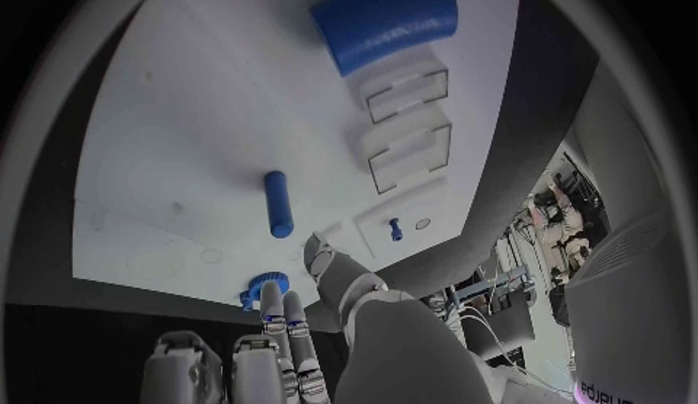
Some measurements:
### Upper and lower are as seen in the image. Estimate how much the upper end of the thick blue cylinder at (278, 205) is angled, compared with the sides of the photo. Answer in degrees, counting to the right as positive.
-8

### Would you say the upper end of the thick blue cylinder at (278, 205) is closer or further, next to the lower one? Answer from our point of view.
Further

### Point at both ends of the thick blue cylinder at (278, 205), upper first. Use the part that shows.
(273, 171) and (283, 237)

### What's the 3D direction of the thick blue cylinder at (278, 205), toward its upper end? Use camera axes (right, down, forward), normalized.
x=-0.29, y=-0.72, z=0.63

